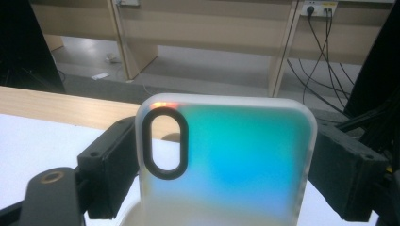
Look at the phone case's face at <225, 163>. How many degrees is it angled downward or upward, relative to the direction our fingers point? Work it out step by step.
Normal (right, down, forward): [-0.04, 0.32, -0.95]
Fingers: [0.00, -0.31, 0.95]
Result: Downward by 1°
